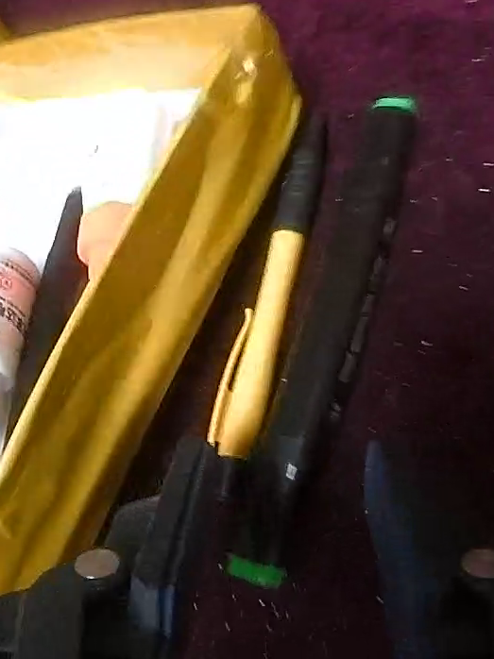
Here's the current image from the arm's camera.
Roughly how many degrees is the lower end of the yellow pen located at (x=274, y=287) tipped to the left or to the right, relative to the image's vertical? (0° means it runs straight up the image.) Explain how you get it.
Ends: lower (x=229, y=457); upper (x=319, y=117)
Result: to the left by 15 degrees

